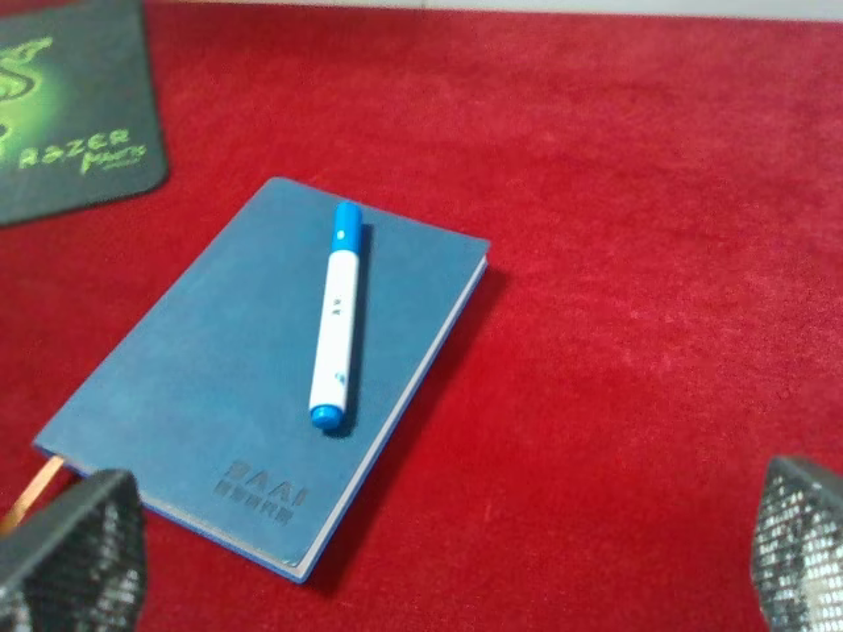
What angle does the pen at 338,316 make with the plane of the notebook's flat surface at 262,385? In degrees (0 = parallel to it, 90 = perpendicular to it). 0 degrees.
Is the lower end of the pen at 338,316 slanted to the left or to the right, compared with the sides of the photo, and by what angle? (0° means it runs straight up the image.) Left by 7 degrees.
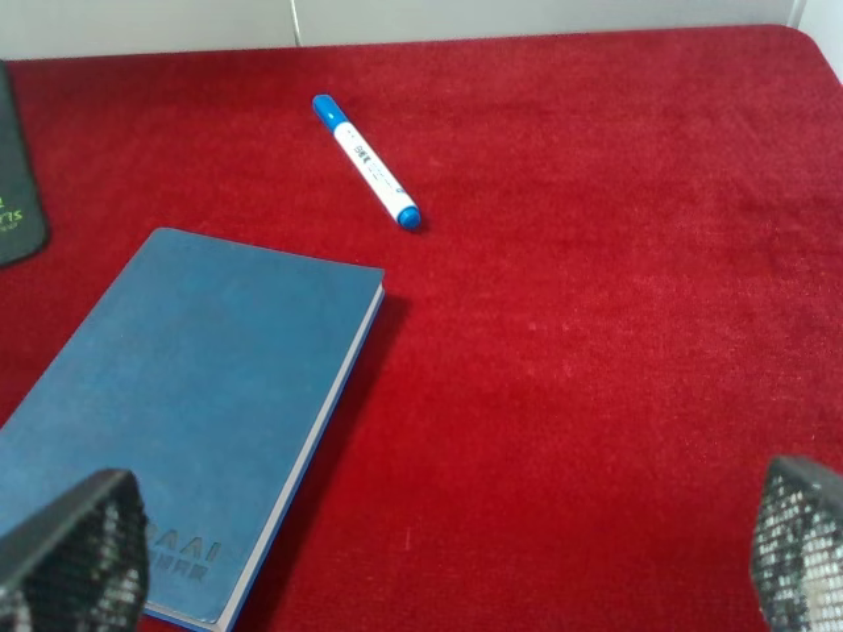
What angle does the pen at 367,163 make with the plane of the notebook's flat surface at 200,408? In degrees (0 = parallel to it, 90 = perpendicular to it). 1 degree.
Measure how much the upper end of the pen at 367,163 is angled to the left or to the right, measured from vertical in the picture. Left by 37 degrees.
